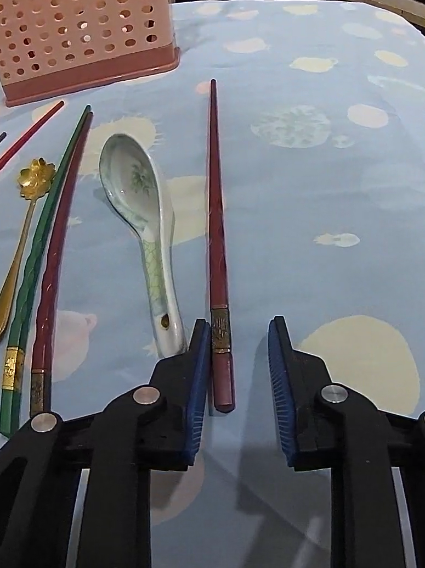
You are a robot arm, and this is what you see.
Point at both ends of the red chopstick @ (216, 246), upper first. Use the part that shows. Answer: (212, 79) and (225, 412)
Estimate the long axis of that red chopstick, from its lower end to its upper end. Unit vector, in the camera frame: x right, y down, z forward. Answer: x=-0.03, y=-0.85, z=0.53
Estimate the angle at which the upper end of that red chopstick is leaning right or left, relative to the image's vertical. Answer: left by 2°
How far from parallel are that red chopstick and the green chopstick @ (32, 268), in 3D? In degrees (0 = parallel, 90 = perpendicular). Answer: 3°
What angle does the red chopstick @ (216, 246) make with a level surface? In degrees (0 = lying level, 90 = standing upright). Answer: 1°
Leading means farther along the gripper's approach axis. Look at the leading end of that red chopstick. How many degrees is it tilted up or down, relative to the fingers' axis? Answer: up by 37°
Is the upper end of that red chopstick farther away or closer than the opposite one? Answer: farther away
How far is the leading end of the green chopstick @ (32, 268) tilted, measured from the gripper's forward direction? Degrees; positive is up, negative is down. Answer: 38
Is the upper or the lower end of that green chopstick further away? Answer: upper
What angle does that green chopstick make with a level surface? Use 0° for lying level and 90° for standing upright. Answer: 0°
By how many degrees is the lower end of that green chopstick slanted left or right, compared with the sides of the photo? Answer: left by 14°
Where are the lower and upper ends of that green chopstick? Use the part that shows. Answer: (8, 437) and (89, 105)
